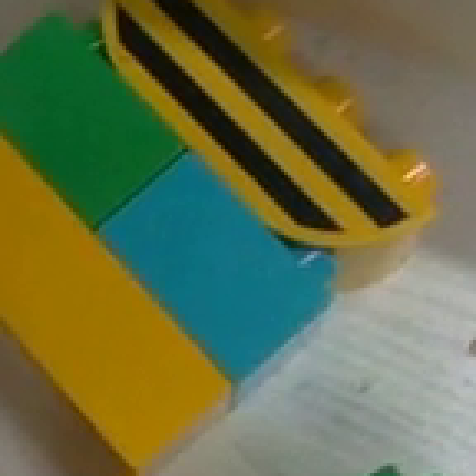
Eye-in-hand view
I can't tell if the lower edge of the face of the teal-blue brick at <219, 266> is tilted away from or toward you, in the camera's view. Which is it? Toward me
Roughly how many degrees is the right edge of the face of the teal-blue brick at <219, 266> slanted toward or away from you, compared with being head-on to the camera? Away from me by 1°
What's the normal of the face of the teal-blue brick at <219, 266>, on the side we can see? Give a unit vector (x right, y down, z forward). x=0.03, y=-0.24, z=-0.97
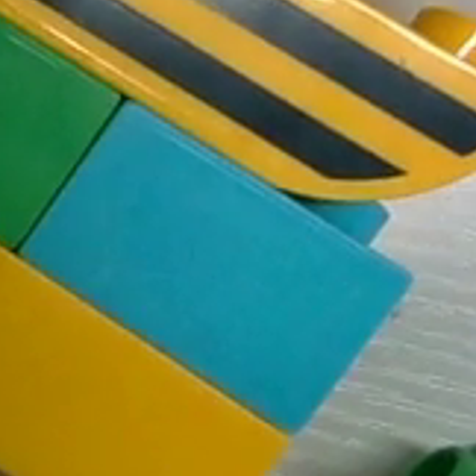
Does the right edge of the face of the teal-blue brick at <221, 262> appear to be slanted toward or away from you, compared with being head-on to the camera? Away from me
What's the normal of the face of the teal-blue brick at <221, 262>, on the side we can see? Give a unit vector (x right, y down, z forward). x=0.23, y=0.07, z=-0.97
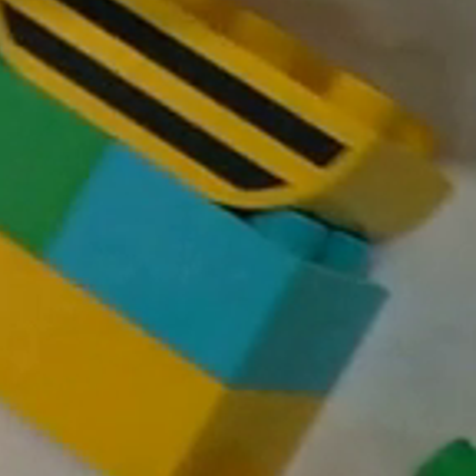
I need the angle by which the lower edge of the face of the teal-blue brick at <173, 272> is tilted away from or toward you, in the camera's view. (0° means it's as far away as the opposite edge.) Toward me by 8°
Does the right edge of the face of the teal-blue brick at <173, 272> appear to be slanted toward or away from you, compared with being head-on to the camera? Toward me
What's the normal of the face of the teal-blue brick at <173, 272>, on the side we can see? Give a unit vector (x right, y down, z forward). x=-0.44, y=-0.15, z=-0.88
